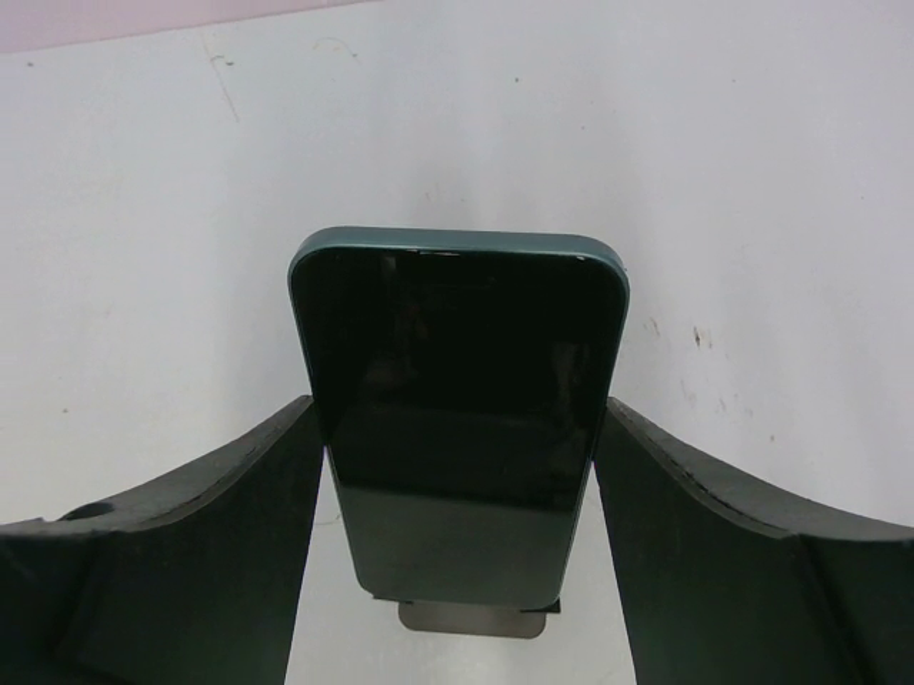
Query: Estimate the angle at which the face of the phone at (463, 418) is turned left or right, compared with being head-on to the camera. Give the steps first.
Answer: Normal (right, down, forward): (-0.08, 0.62, -0.78)
Result: left by 6°
